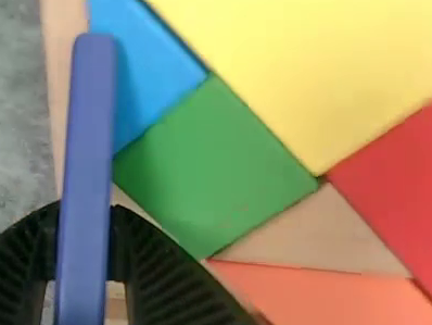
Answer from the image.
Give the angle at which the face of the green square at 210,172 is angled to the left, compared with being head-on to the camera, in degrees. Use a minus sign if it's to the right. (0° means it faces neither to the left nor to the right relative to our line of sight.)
-2
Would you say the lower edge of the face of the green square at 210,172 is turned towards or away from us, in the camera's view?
Away from us
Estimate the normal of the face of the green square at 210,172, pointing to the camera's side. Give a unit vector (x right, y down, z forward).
(0.04, 0.49, -0.87)
